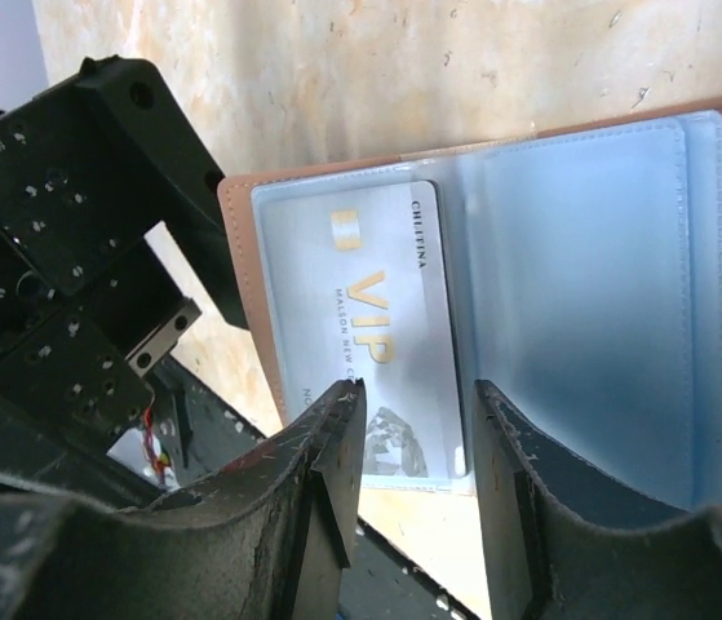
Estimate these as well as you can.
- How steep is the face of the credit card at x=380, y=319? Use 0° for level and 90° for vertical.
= 26°
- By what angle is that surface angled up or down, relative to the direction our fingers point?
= 35° up
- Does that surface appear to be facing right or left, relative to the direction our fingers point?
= left
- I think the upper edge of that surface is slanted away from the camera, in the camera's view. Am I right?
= no
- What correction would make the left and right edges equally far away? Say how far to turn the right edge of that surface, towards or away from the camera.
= turn it 29° away from the camera
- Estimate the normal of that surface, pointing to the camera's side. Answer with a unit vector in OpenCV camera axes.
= (-0.50, 0.23, -0.83)
